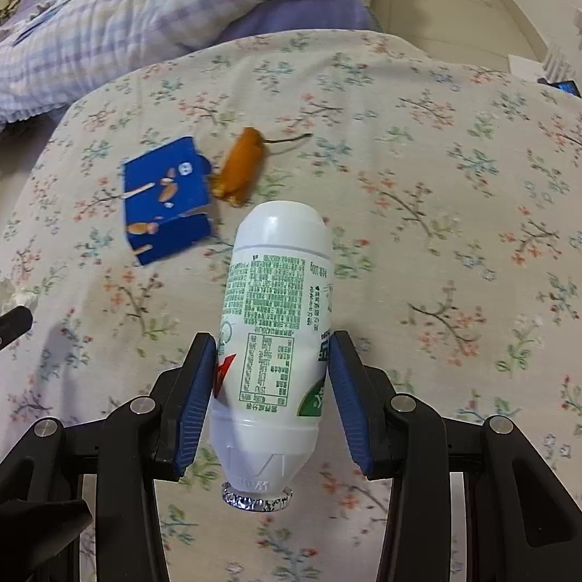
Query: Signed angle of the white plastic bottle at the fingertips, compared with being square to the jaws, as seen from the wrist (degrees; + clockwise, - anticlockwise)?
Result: 6
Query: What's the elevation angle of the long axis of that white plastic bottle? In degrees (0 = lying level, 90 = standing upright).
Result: 4 degrees
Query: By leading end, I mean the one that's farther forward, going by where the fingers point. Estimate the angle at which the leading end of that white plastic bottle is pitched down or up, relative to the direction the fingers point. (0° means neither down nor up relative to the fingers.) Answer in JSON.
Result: {"direction": "up", "degrees": 54}
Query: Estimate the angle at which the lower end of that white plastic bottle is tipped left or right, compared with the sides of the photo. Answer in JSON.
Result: {"direction": "left", "degrees": 5}
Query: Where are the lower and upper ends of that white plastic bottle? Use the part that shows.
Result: 259,502 and 286,200
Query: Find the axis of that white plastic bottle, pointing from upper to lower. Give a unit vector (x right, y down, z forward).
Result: x=-0.07, y=0.96, z=-0.26
